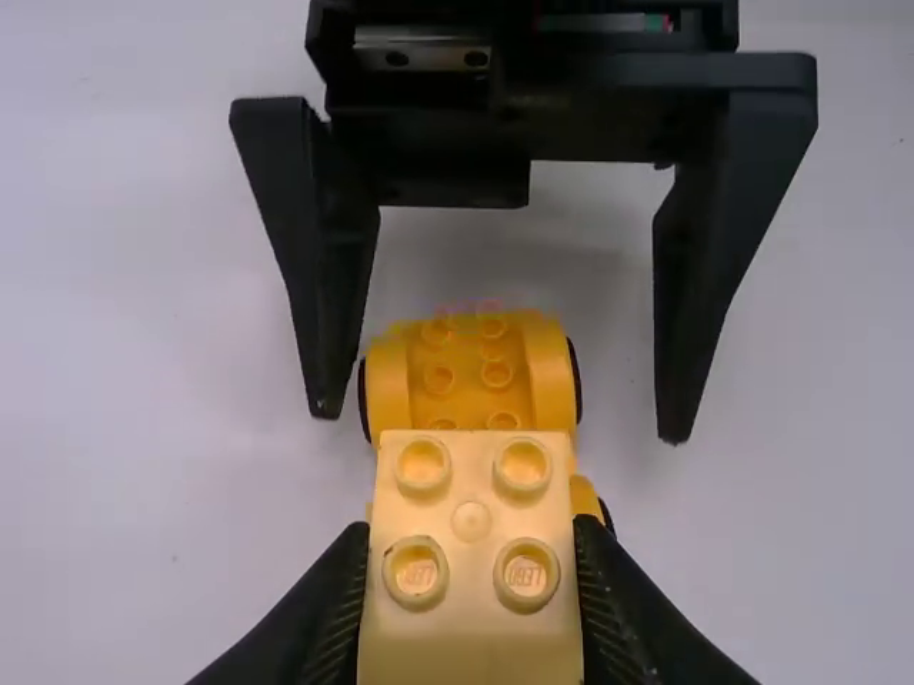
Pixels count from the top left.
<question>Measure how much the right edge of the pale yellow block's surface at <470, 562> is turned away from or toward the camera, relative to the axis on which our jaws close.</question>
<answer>Toward the camera by 2°</answer>
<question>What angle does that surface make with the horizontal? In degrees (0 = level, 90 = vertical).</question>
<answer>3°</answer>
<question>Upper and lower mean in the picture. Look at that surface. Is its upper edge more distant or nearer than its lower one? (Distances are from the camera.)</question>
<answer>More distant</answer>
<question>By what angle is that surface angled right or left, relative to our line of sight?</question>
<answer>Left by 2°</answer>
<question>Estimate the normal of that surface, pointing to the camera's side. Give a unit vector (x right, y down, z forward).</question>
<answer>[-0.06, -0.57, -0.82]</answer>
